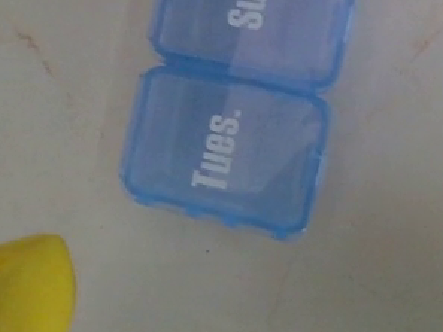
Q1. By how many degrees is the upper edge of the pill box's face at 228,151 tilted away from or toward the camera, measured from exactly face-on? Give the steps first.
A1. Normal (right, down, forward): x=-0.27, y=0.13, z=-0.95
Result: 6° toward.

